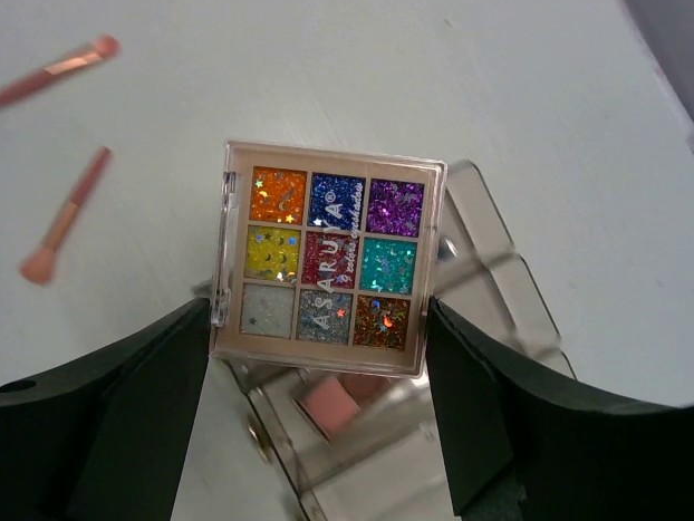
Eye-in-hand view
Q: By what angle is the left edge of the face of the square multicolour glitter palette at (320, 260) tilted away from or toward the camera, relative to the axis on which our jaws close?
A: toward by 5°
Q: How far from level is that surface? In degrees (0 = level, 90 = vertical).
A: 8°
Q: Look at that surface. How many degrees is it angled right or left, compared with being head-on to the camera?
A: right by 3°
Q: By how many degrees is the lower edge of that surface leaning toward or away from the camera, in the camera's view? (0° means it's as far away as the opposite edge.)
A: away by 5°
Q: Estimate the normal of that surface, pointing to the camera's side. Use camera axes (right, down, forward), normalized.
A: x=0.11, y=0.09, z=-0.99
